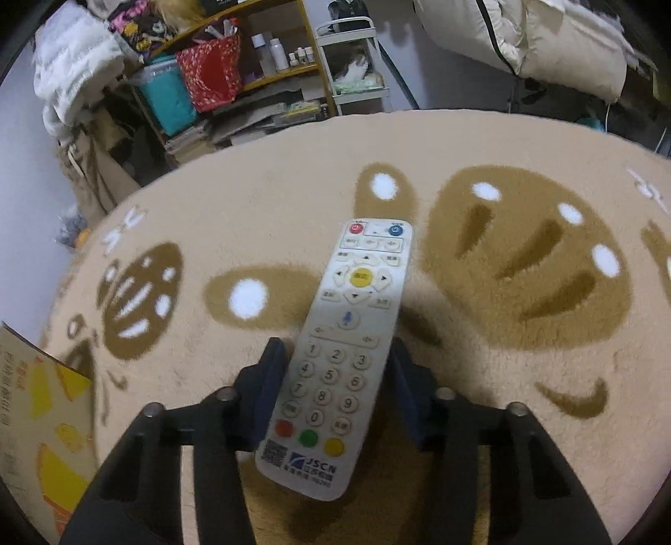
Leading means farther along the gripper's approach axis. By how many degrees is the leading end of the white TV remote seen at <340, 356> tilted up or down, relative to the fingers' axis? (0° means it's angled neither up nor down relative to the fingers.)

46° up

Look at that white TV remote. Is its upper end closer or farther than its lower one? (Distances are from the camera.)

Farther

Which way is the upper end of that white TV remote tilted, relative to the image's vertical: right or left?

Right

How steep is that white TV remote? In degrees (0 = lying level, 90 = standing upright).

0°

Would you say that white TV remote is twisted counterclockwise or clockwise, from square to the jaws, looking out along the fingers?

Clockwise

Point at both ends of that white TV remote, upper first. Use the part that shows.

<379, 214> and <296, 493>

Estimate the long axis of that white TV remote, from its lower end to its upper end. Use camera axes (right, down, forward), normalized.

[0.28, -0.82, 0.49]

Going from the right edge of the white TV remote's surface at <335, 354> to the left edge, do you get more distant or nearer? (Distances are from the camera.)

More distant

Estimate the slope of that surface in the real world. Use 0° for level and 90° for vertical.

2°

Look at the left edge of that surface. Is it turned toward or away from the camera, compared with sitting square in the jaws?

Away

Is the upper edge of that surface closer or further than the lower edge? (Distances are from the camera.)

Further

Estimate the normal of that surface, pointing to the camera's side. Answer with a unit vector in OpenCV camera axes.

[-0.24, -0.56, -0.79]

